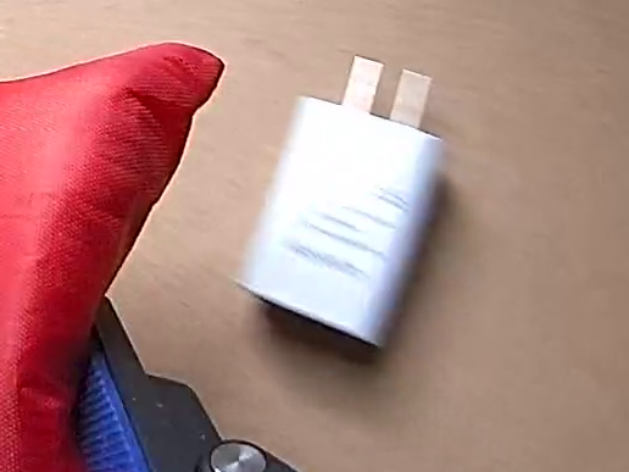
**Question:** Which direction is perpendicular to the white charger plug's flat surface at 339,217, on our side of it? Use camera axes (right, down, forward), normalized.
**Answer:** [-0.14, -0.19, -0.97]

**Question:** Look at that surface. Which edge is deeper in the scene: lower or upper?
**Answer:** The upper edge

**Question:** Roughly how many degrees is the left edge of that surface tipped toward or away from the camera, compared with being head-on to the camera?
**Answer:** Away from the camera by 6 deg

